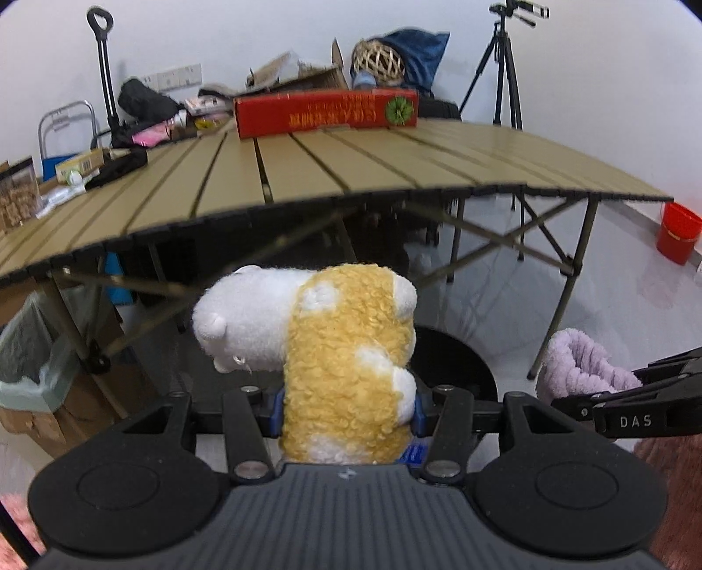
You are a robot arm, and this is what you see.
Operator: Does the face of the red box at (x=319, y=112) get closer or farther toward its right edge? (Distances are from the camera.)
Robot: farther
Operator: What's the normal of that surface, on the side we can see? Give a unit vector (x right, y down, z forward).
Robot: [0.30, 0.58, -0.76]
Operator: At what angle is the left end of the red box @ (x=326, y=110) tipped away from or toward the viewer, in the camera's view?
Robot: 14 degrees toward
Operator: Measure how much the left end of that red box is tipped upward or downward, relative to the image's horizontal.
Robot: 3 degrees down
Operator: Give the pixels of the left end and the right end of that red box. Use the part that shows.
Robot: (x=235, y=120) and (x=418, y=110)
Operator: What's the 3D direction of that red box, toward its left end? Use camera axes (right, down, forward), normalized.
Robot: [-0.96, 0.17, -0.24]
